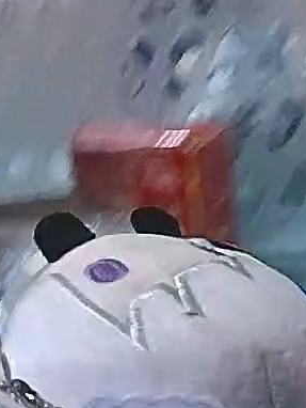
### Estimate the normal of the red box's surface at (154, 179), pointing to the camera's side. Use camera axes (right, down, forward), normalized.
[-0.39, 0.18, -0.90]

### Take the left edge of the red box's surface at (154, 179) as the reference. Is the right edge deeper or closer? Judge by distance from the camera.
closer

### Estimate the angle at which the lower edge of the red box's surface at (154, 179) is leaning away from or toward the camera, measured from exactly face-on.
9 degrees away

